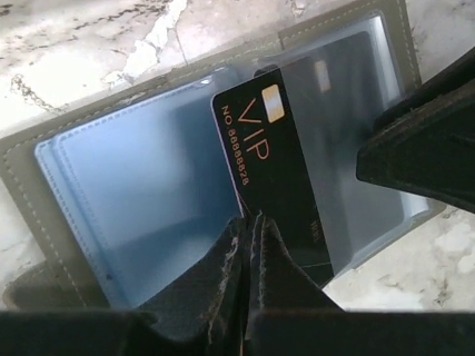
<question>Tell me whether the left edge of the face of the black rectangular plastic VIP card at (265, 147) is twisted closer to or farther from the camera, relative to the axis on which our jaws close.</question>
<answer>Closer</answer>
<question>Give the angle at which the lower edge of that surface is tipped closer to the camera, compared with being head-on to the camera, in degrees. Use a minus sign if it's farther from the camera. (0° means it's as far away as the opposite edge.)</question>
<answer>-7</answer>
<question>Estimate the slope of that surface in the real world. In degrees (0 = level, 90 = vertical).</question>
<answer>13°</answer>
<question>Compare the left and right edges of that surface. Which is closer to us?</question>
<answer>Left</answer>
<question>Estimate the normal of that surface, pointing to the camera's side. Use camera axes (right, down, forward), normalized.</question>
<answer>x=0.55, y=0.14, z=-0.83</answer>
